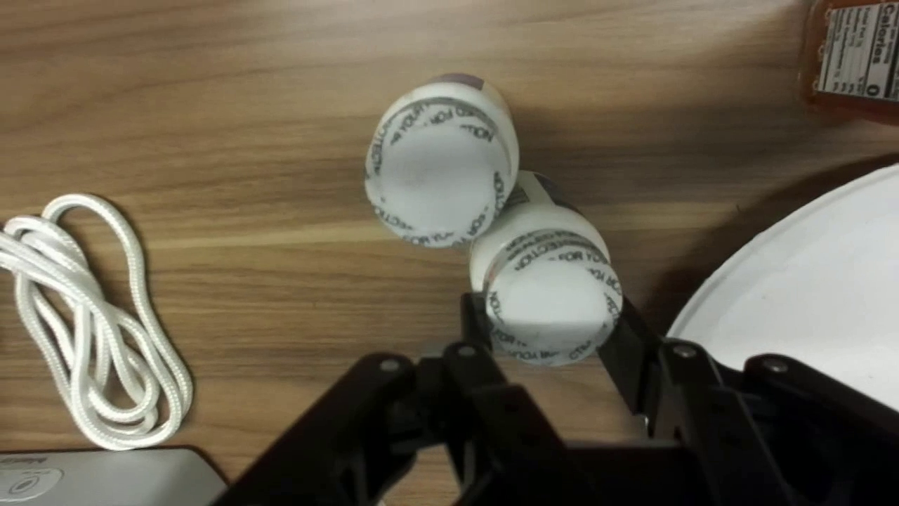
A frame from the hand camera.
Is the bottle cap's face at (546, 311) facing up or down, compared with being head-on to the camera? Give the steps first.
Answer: Normal (right, down, forward): [-0.09, 0.37, -0.93]
Result: Down.
